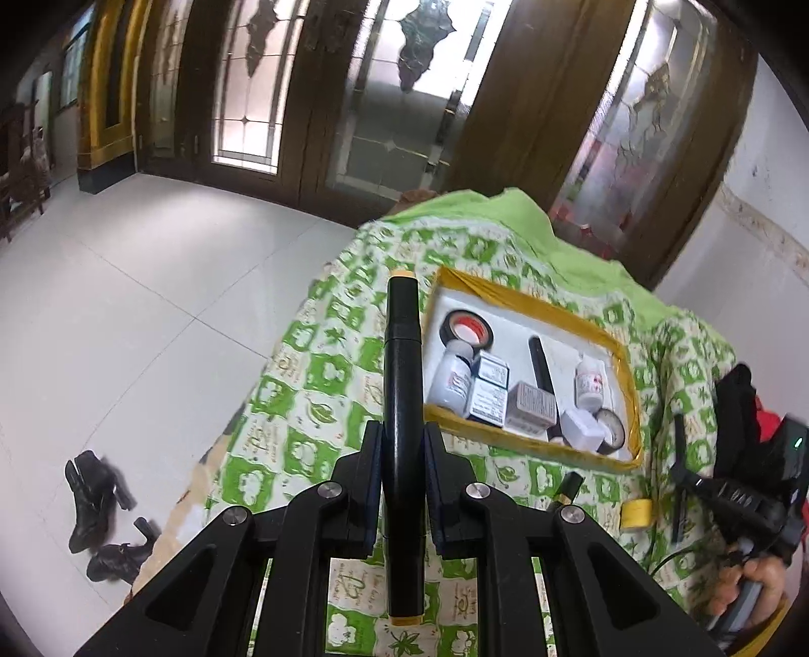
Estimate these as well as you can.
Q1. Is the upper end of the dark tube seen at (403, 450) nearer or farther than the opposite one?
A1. farther

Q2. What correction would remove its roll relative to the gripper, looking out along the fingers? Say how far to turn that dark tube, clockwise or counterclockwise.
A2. turn it counterclockwise by 1 deg

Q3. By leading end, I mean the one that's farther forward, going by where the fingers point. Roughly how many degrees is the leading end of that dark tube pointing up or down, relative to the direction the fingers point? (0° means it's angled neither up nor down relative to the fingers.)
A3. up by 48 deg

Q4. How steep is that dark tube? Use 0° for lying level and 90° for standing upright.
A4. 14 deg

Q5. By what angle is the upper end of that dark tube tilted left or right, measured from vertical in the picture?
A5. 0 deg

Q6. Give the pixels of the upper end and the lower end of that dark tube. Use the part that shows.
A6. (403, 272) and (402, 624)

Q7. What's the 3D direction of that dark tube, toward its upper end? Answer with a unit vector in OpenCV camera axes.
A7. x=0.00, y=-0.86, z=0.50

